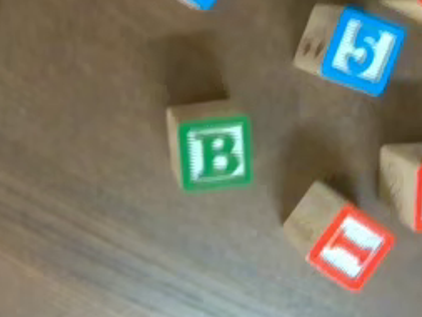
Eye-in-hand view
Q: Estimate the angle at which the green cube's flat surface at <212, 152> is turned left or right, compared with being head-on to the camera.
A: 13° right
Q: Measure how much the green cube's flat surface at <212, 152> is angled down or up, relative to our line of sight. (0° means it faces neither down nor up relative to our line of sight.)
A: 18° down
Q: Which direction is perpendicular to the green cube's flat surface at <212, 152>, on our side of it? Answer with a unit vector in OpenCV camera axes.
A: x=0.20, y=0.31, z=-0.93
